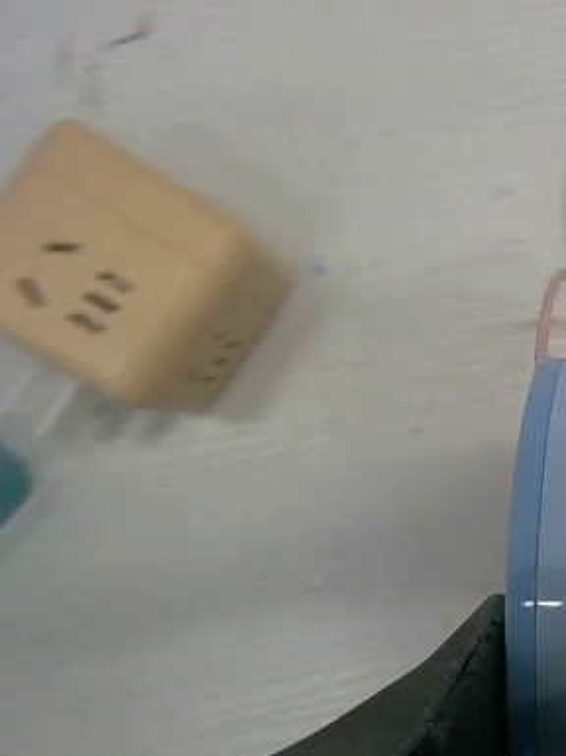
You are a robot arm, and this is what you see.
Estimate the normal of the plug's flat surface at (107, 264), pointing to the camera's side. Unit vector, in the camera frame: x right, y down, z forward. (-0.19, -0.08, -0.98)
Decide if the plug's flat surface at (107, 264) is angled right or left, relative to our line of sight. left
